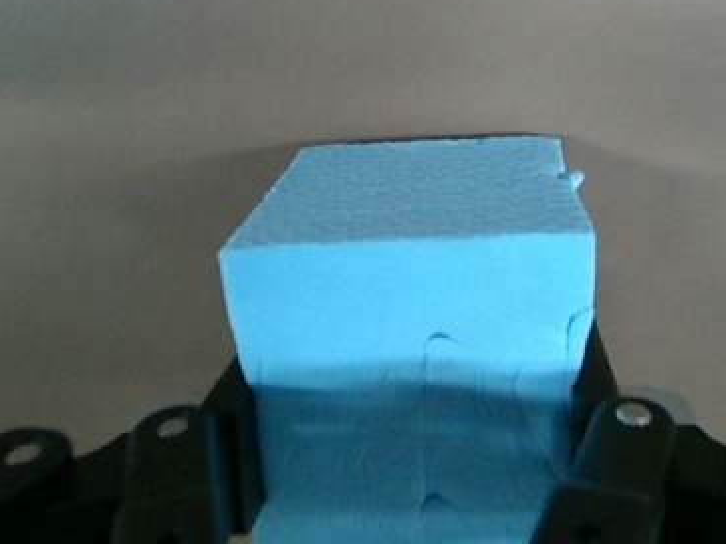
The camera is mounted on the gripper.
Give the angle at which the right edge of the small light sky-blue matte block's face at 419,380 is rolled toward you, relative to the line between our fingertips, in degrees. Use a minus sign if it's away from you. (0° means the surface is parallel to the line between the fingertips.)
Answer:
0
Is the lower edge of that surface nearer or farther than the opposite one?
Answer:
Farther
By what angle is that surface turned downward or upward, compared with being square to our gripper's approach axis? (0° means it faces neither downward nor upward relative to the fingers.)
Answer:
4 deg downward
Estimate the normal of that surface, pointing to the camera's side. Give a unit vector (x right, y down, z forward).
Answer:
x=-0.12, y=0.43, z=-0.90
